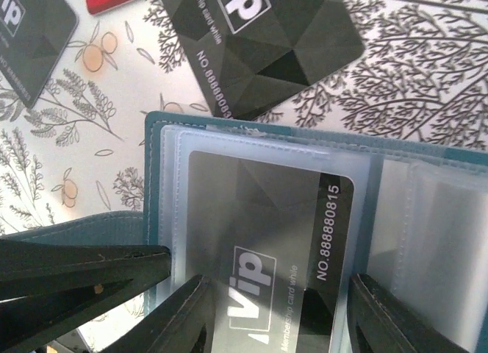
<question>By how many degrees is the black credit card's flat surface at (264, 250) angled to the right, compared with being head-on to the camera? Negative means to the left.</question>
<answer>-29</answer>
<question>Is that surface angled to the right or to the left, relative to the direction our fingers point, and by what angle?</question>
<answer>left by 24 degrees</answer>
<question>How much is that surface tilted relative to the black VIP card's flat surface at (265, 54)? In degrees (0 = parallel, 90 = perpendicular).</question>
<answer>2 degrees</answer>
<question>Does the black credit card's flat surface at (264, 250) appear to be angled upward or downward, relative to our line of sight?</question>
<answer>down</answer>
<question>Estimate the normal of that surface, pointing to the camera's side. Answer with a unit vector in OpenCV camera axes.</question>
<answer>[-0.51, 0.13, -0.85]</answer>
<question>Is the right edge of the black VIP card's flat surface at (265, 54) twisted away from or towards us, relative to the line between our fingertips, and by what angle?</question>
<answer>towards by 20 degrees</answer>
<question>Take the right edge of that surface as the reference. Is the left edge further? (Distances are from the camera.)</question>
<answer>yes</answer>
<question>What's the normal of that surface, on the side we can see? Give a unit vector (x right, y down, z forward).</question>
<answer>[-0.48, 0.13, -0.87]</answer>
